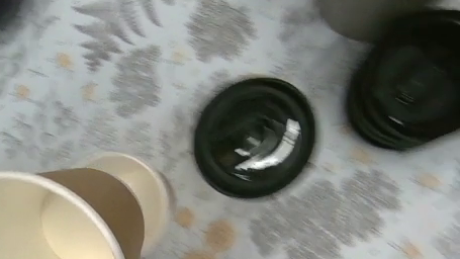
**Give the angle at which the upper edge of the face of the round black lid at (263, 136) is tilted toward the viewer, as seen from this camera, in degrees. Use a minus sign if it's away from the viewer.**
-6

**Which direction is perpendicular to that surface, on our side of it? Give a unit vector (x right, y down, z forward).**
x=-0.08, y=-0.12, z=-0.99

